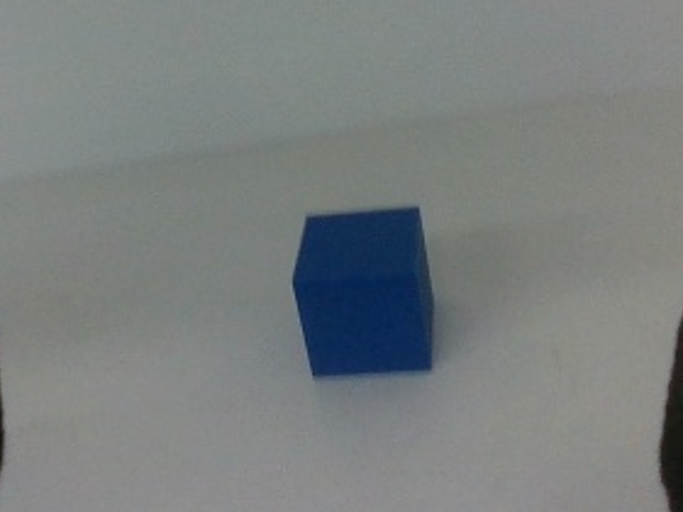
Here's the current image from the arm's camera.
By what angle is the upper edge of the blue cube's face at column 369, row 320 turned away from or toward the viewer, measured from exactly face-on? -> toward by 36 deg
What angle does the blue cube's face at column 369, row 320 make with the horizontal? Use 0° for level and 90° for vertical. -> 88 deg
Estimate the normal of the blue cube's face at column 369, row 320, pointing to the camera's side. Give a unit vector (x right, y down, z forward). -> [-0.03, 0.54, -0.84]
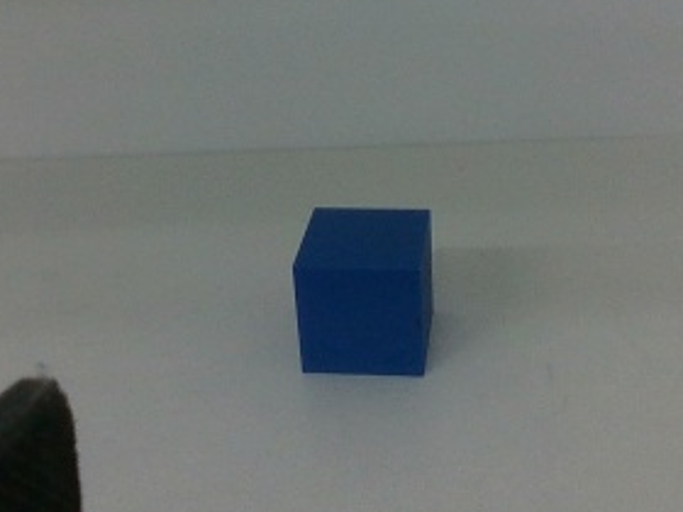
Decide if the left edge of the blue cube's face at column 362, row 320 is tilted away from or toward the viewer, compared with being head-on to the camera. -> away
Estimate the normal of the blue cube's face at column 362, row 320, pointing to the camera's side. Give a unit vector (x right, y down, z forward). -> [-0.13, 0.56, -0.82]
